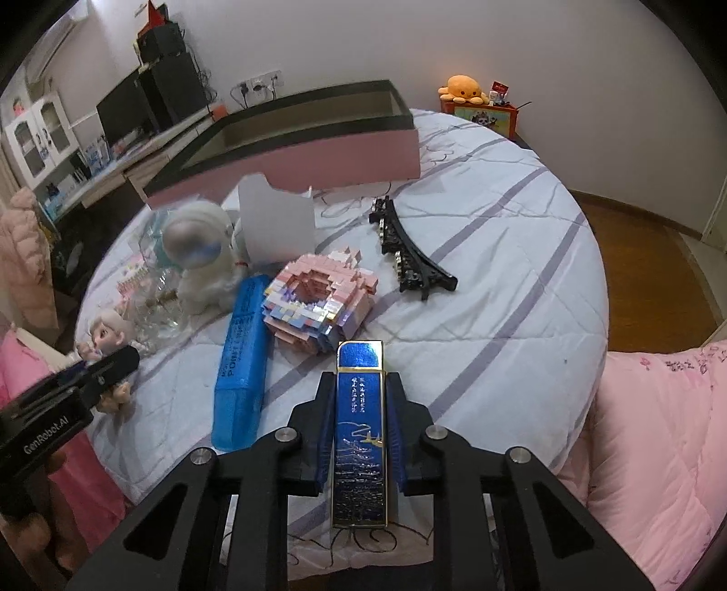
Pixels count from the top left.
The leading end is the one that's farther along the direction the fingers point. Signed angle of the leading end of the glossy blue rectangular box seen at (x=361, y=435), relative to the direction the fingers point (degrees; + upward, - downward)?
42
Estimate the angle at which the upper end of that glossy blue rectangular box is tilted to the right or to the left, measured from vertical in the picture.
0 degrees.
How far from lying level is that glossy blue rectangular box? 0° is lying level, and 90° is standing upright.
1 degree.
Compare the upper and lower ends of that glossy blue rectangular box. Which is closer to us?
The lower end.
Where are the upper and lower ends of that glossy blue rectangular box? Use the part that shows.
(x=361, y=341) and (x=360, y=527)
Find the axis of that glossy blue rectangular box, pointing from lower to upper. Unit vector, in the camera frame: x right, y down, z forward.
(0.00, -0.80, 0.59)
